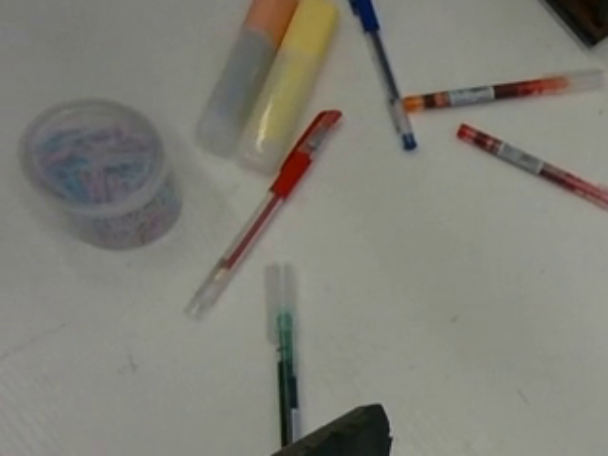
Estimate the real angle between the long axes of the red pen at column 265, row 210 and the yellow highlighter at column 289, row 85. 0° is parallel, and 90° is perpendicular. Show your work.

Ends: upper column 335, row 109; lower column 193, row 316
Axis, lower to upper (right, down, forward): x=0.51, y=-0.82, z=0.27
Other ends: upper column 323, row 0; lower column 255, row 169
Other axis, lower to upper: x=0.33, y=-0.91, z=0.25
Result: 12 degrees

